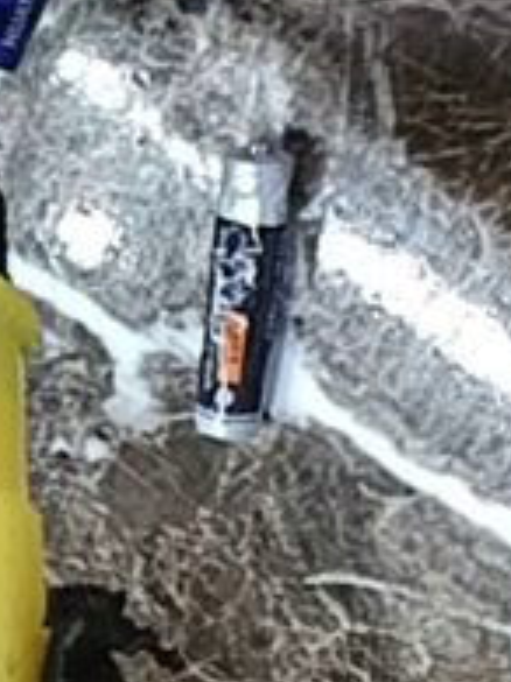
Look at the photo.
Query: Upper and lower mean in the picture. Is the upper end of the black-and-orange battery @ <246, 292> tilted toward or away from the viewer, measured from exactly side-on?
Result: Toward
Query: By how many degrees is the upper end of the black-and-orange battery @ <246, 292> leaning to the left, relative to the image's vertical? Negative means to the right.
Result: -6
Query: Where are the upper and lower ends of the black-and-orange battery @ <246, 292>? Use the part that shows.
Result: <261, 144> and <228, 440>
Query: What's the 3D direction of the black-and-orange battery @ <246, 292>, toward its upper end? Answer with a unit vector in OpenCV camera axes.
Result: [0.10, -0.93, -0.35]
